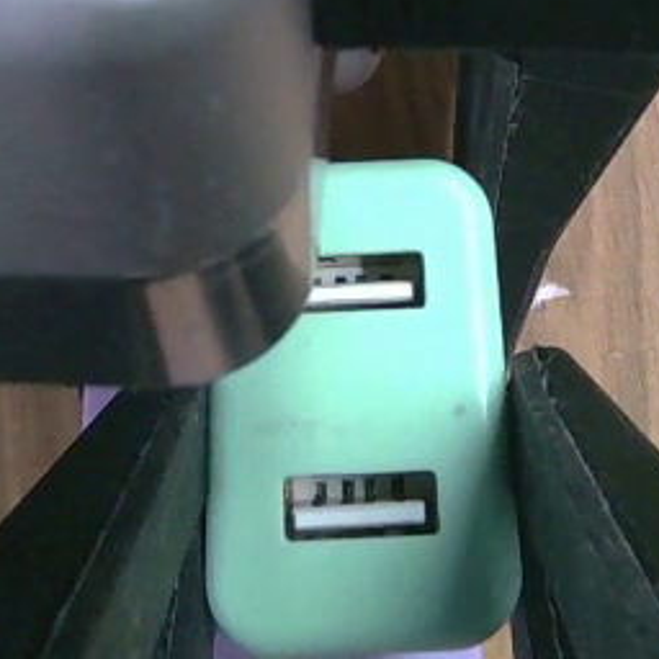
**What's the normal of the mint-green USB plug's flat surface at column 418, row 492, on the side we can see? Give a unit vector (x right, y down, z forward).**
(-0.04, -0.03, -1.00)

